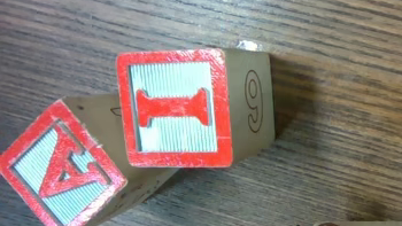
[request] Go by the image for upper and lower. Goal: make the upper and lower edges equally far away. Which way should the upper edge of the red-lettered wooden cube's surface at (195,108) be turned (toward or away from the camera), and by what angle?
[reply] turn it 8° away from the camera
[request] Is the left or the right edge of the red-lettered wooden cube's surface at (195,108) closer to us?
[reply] the right edge
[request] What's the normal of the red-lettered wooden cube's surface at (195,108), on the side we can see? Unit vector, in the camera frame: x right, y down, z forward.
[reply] (-0.51, 0.12, -0.85)
